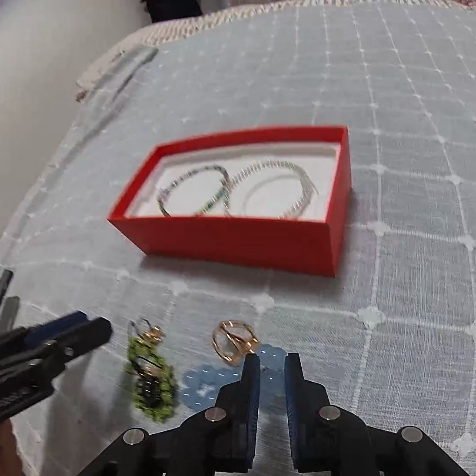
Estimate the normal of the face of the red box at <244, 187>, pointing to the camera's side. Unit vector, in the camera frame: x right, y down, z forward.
(-0.37, -0.50, -0.78)
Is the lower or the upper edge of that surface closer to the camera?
Lower.
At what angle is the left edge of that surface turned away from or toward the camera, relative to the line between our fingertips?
Away by 15°.
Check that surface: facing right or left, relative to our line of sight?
Left.
